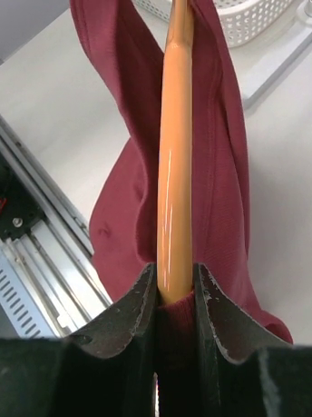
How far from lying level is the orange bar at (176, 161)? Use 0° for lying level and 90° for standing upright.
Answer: 2 deg.
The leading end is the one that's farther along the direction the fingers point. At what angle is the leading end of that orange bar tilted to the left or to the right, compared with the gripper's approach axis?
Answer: 0 deg.
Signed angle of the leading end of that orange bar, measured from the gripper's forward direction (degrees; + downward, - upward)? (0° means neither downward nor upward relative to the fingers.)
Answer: -21
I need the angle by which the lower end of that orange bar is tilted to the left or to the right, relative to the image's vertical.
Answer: Left by 1 deg.
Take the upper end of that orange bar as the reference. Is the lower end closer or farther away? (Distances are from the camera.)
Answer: Closer.
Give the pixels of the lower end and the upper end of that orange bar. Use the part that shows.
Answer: (173, 303) and (179, 0)
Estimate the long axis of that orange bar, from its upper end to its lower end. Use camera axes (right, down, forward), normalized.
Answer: (-0.03, 0.94, -0.35)
